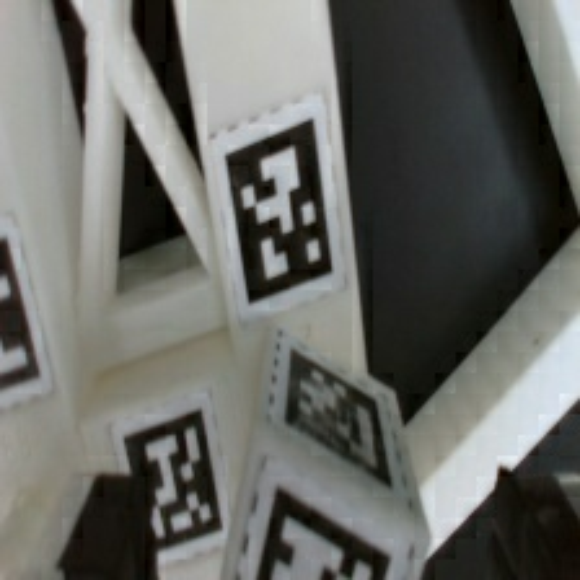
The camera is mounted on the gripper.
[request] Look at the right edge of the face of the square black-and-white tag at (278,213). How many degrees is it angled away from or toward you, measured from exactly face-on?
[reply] 3 deg toward.
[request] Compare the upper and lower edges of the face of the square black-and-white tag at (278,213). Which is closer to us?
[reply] Upper.
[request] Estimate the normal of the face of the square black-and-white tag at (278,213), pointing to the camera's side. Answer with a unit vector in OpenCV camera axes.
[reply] (-0.02, 0.30, -0.95)
